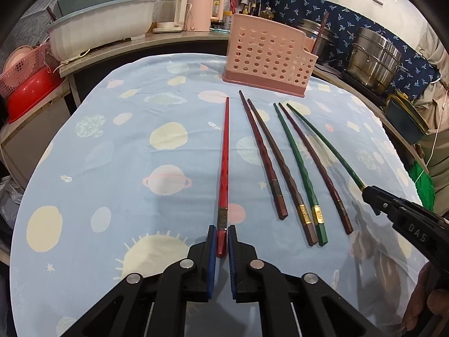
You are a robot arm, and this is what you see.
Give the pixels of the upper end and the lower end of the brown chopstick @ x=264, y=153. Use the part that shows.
x=239, y=90 and x=284, y=219

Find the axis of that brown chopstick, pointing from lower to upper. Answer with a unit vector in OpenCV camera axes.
[-0.11, -0.76, 0.64]

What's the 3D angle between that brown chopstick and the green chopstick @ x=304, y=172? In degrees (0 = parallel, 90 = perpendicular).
5 degrees.

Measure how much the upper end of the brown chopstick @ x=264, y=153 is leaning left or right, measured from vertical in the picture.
19 degrees left.

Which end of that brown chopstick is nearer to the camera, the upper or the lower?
The lower end.

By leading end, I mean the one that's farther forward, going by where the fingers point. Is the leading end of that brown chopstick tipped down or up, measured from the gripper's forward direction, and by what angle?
40 degrees up.

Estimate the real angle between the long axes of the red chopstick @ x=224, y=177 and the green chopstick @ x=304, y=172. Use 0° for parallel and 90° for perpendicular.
3 degrees.

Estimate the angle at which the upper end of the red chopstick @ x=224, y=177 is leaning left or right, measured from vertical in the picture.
2 degrees right.

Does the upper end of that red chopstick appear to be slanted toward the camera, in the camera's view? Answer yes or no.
No.

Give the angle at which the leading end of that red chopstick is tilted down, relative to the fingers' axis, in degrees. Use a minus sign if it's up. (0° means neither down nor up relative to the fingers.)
-38

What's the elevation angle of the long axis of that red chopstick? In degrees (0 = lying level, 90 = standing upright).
1 degree.

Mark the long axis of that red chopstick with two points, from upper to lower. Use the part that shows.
x=227, y=97 and x=221, y=257

